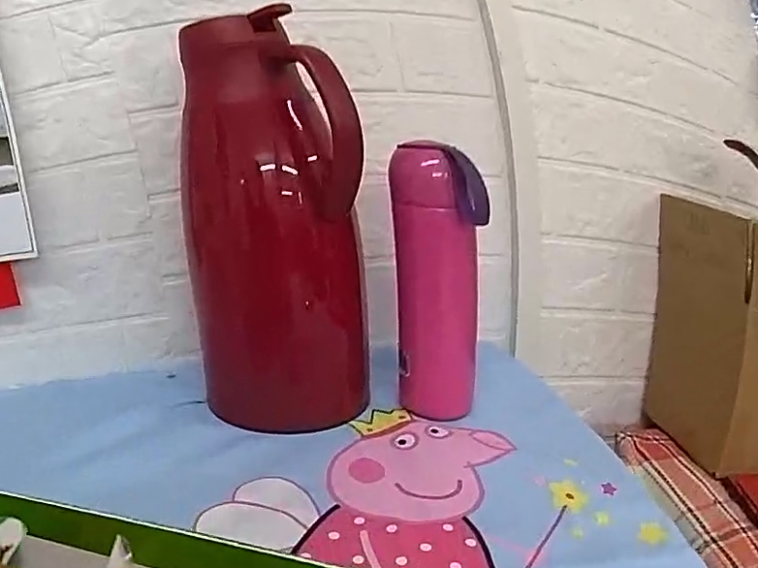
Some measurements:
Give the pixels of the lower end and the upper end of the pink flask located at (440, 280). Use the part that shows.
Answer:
(436, 420) and (430, 142)
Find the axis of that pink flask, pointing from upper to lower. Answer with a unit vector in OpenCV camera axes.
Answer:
(0.01, 0.96, 0.27)
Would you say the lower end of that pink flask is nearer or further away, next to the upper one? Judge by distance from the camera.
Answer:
further away
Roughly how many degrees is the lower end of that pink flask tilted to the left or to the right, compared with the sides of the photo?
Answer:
to the right by 1°
